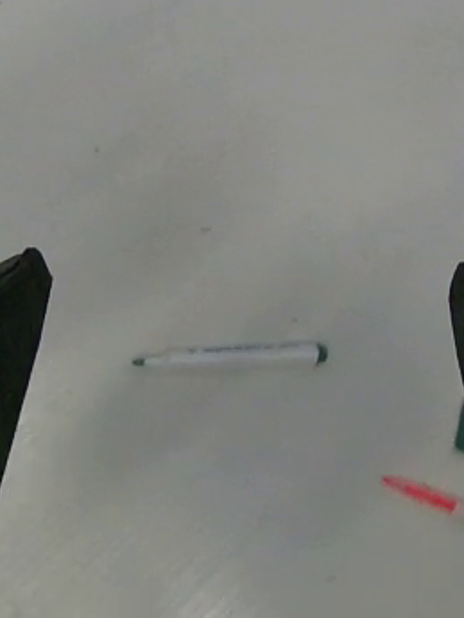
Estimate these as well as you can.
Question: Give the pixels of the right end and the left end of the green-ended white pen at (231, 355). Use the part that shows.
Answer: (327, 351) and (133, 359)

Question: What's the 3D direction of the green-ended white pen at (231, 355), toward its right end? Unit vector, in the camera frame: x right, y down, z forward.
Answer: x=0.99, y=-0.02, z=0.17

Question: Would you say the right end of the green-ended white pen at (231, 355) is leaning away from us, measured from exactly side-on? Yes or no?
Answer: yes

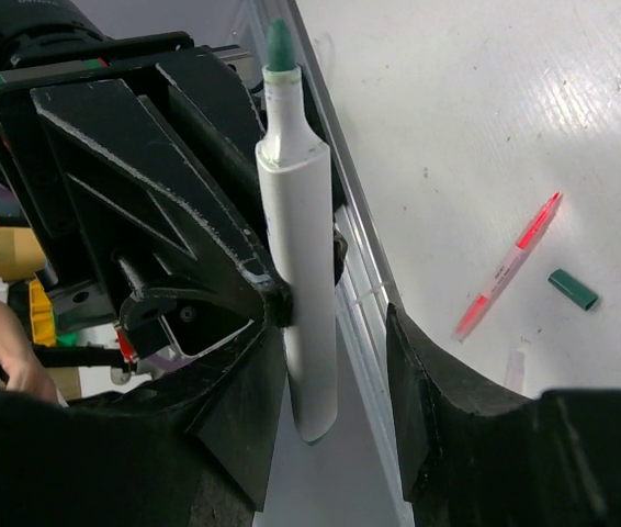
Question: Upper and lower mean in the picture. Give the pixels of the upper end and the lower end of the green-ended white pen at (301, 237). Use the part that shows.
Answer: (278, 20) and (324, 441)

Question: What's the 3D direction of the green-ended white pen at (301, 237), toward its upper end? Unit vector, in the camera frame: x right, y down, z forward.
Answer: x=-0.08, y=-0.78, z=-0.62

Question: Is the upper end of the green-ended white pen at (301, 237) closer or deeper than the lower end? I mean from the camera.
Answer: closer

